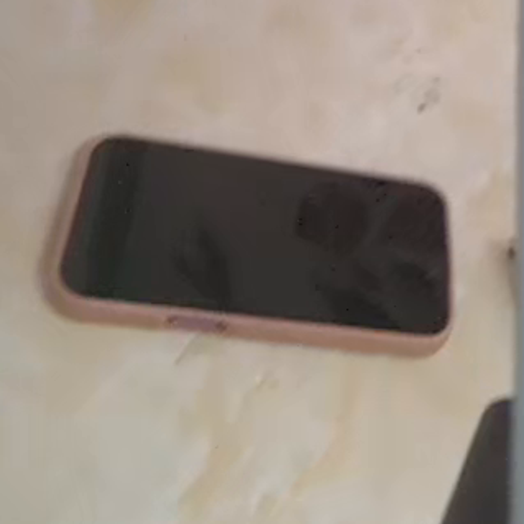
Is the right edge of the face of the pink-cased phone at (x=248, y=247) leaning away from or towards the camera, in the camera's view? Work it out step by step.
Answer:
Normal (right, down, forward): [0.20, -0.56, -0.80]
Result: Away from the camera
